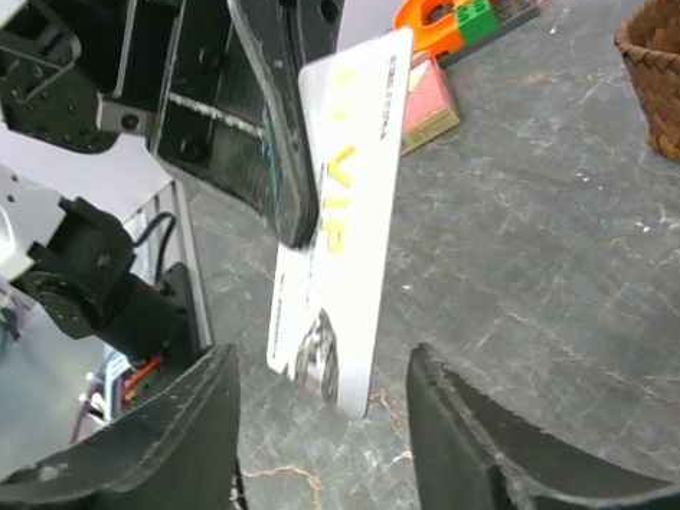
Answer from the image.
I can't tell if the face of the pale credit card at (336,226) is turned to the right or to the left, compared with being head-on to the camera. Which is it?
To the left
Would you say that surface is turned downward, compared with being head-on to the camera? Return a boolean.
False
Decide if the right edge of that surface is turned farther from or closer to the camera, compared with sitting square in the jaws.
Closer to the camera
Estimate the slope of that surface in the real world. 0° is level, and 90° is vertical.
34 degrees
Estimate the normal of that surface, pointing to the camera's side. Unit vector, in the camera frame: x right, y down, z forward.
x=-0.84, y=-0.10, z=-0.53
